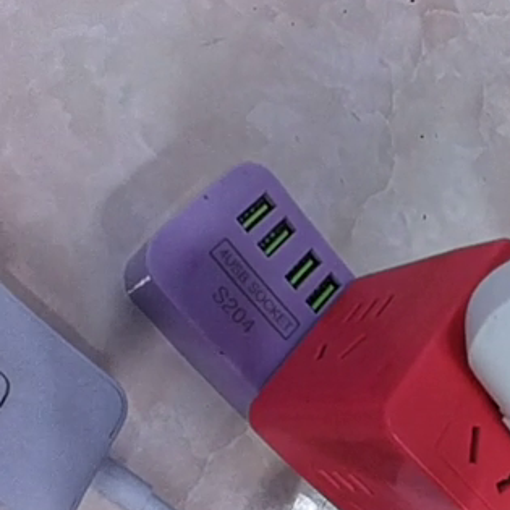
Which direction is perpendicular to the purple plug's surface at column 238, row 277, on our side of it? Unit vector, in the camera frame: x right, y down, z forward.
(0.37, -0.22, -0.90)
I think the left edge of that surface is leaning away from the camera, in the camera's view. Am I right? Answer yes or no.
no
